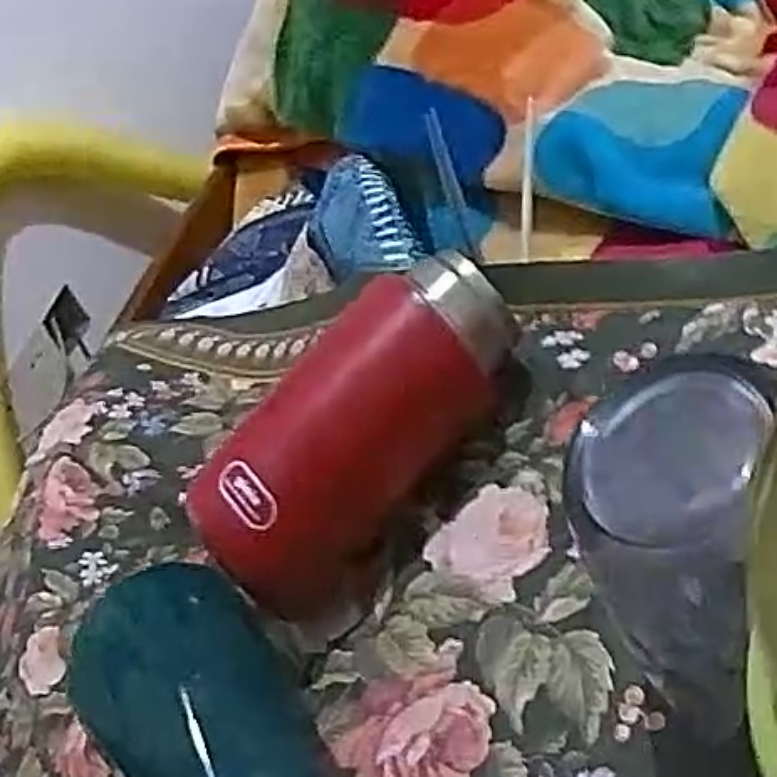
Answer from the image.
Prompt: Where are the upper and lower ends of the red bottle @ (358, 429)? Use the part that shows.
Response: (483, 274) and (245, 593)

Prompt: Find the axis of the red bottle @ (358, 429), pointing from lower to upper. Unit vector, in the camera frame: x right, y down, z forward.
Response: x=0.65, y=-0.75, z=0.09

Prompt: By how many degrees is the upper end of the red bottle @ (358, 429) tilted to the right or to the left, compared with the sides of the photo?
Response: to the right by 37 degrees

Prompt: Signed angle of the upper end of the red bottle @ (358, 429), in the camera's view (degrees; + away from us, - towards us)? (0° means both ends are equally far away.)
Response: 2

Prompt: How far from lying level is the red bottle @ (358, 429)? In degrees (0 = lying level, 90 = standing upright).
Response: 4 degrees

